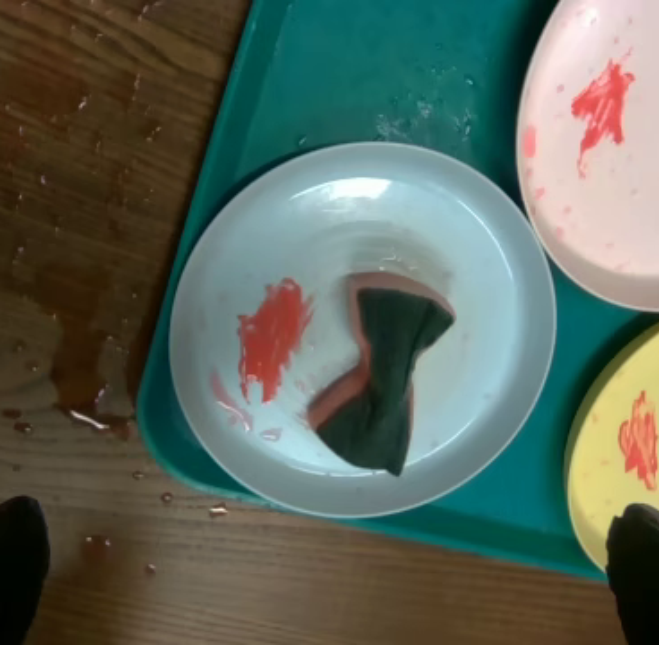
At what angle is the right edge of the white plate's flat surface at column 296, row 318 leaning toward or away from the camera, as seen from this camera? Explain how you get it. Normal (right, down, forward): [0.14, 0.28, -0.95]
Result: away from the camera by 5 degrees
